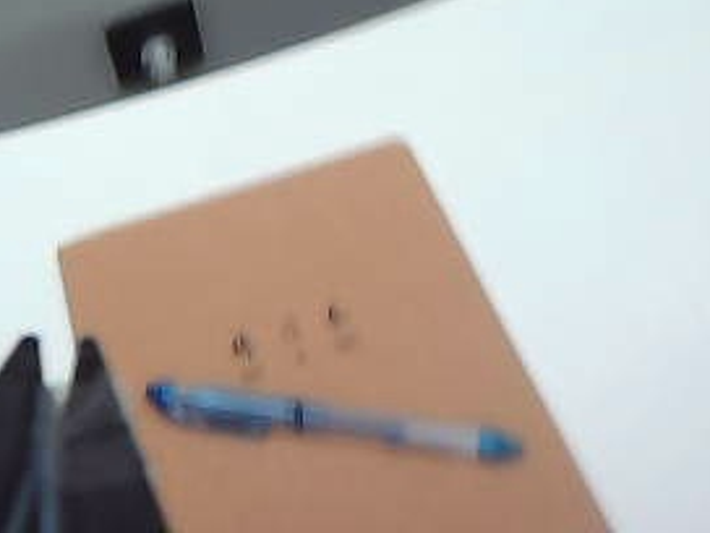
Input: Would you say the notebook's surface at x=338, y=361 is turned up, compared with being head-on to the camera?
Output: Yes
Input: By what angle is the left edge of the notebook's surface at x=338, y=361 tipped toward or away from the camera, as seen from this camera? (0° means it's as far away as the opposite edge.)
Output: Away by 4 deg
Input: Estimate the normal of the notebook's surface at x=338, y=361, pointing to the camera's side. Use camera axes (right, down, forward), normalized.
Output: x=-0.05, y=-0.57, z=-0.82
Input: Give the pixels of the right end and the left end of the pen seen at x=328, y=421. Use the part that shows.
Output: x=520, y=445 and x=146, y=398
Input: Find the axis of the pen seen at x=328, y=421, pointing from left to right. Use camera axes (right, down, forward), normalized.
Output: x=1.00, y=0.07, z=-0.05
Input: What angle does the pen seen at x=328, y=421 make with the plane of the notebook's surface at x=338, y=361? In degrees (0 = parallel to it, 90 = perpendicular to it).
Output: 3 deg
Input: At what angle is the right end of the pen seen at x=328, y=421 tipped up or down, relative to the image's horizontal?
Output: Down by 7 deg
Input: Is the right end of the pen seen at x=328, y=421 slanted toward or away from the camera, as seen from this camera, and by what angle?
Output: Toward by 4 deg
